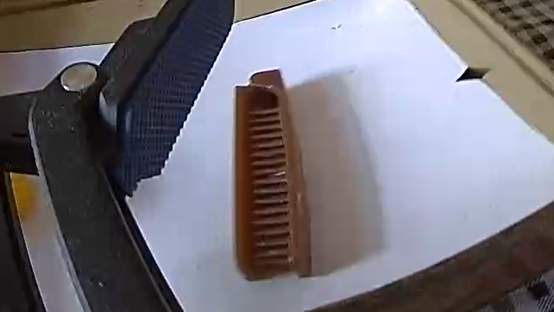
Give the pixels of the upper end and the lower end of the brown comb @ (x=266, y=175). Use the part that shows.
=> (x=262, y=69) and (x=275, y=279)
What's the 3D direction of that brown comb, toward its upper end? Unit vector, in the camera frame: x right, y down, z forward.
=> [-0.03, -0.79, 0.61]
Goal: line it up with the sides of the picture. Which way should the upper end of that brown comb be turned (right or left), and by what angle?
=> turn it right by 4 deg
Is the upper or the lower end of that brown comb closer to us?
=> lower
